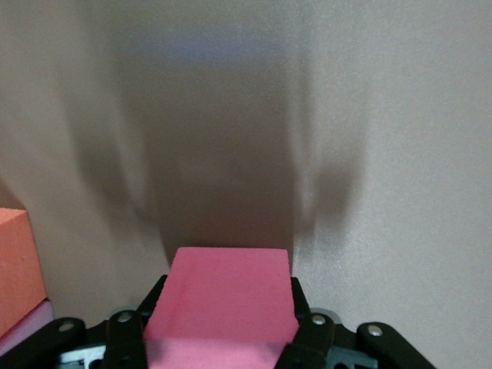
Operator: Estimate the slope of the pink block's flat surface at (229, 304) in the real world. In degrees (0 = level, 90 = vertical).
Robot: 87°
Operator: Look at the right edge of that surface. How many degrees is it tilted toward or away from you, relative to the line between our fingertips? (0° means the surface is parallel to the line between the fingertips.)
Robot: away by 2°
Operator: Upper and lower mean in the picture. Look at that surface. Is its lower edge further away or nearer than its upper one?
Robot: nearer
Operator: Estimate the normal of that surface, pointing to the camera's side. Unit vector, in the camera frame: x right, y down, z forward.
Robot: [0.02, -0.93, -0.38]
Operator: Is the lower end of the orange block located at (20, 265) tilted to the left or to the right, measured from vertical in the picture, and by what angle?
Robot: right by 8°
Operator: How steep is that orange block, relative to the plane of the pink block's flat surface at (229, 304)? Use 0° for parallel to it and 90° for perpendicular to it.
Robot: 81°
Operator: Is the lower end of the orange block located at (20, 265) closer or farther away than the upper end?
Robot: farther away
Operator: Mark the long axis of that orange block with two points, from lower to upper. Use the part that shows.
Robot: (29, 325) and (12, 207)
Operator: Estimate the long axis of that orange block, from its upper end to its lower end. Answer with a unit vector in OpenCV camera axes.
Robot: [-0.06, 0.97, 0.24]
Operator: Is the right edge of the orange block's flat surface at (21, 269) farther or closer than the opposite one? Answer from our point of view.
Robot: farther
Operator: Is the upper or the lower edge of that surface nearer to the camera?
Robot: upper
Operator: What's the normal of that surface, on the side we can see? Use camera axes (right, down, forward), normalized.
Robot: [0.99, 0.09, -0.14]
